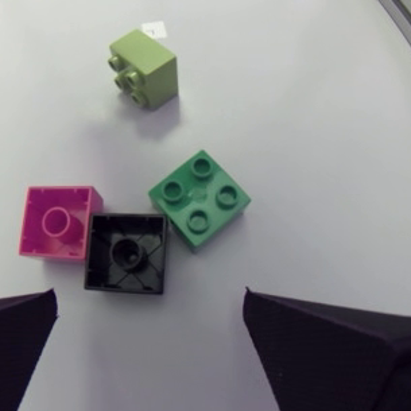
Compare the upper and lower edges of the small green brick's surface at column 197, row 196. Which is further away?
Upper
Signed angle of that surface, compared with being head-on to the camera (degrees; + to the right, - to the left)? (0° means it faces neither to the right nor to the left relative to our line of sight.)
3
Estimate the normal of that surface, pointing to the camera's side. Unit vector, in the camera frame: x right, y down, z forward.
(0.08, -0.25, -0.96)
